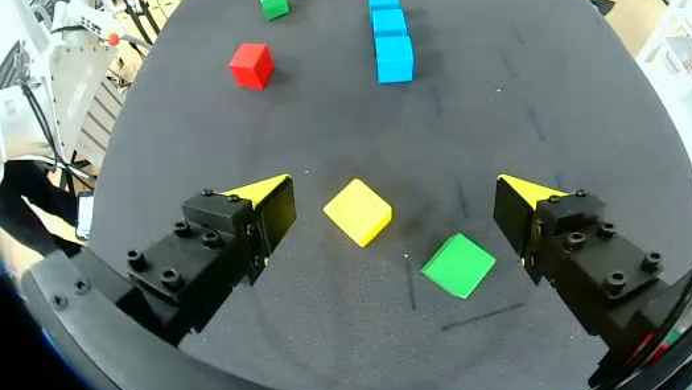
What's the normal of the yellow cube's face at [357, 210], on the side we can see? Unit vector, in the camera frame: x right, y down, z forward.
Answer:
[-0.16, -0.28, -0.95]
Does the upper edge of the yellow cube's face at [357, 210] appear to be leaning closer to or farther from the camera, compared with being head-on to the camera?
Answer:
Farther from the camera
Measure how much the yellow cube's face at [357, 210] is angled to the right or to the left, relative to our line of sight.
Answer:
7° to the left
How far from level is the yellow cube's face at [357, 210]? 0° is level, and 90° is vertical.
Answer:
0°
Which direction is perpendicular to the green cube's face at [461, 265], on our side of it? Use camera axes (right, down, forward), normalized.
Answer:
[-0.16, -0.28, -0.95]
